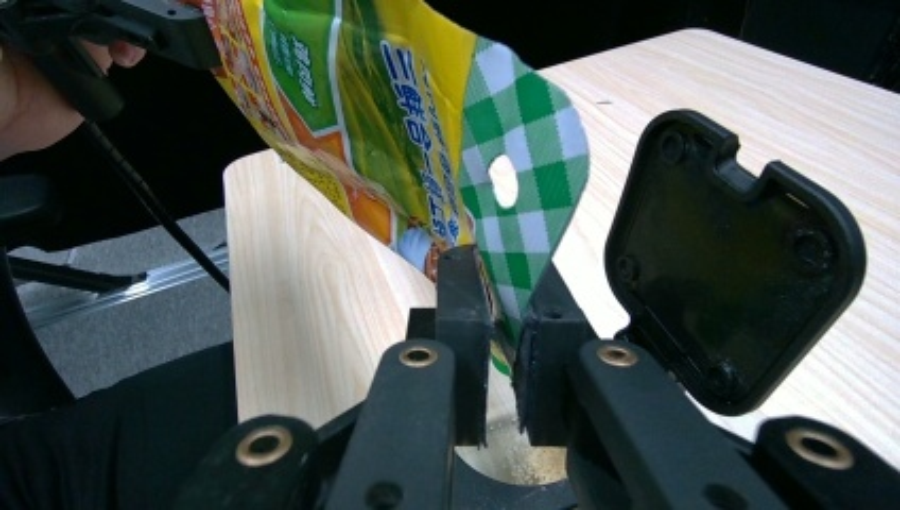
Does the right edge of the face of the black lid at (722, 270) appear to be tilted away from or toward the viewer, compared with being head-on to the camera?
Toward the viewer

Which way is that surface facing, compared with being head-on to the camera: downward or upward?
Downward

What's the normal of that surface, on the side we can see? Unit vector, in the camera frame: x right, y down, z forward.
x=-0.96, y=0.17, z=-0.21

